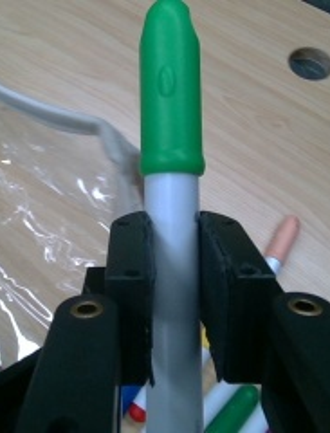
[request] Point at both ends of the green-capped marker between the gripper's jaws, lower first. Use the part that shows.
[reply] (175, 174) and (167, 0)
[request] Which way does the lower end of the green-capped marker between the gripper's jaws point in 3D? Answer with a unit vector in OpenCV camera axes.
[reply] x=0.05, y=1.00, z=-0.08
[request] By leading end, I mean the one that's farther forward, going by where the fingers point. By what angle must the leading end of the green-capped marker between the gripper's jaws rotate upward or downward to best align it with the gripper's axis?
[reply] turn it down by 67°
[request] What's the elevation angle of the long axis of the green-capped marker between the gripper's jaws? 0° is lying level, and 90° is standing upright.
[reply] 20°
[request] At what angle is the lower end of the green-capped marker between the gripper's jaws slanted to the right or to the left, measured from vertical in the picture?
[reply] right by 3°
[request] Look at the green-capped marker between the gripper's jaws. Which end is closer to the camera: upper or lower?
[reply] lower
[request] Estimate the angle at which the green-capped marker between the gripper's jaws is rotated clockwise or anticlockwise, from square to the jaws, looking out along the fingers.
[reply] anticlockwise by 3°
